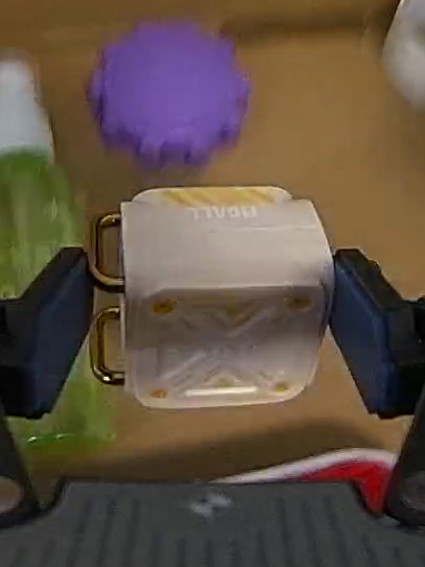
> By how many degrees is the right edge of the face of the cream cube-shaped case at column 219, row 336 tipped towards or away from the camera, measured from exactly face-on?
away from the camera by 5°
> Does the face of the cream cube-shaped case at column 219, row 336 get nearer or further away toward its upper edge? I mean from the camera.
nearer
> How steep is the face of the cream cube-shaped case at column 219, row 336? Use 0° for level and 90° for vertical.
60°
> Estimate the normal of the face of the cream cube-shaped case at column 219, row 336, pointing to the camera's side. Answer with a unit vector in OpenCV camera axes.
[0.06, 0.63, -0.78]
